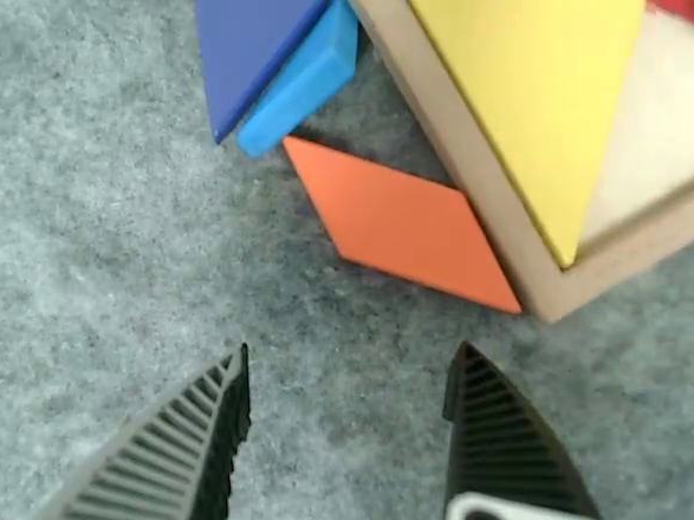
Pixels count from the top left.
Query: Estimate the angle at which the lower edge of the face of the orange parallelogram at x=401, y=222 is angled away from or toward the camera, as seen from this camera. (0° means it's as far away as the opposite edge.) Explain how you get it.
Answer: Normal (right, down, forward): x=0.05, y=0.01, z=-1.00
Result: 4 degrees toward
